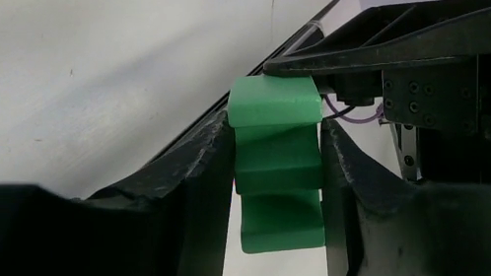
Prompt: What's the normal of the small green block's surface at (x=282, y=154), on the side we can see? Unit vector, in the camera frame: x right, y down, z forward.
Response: x=-0.09, y=-0.37, z=-0.92

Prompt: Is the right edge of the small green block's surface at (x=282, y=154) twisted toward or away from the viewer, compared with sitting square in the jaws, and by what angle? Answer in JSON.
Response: {"direction": "away", "degrees": 1}

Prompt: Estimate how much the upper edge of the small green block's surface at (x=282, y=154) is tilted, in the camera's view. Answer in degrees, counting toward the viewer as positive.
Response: -19

